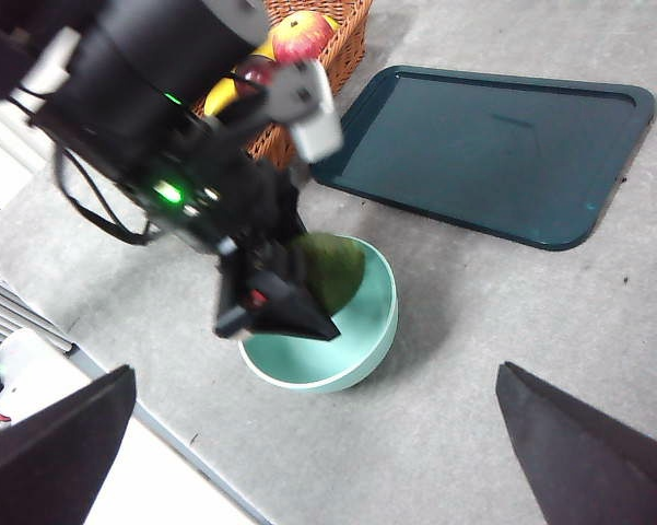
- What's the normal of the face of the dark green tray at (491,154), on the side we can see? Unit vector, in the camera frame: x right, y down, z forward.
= x=-0.38, y=-0.53, z=-0.75
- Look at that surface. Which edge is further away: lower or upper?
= The upper edge.
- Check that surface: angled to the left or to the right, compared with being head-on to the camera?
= To the left.
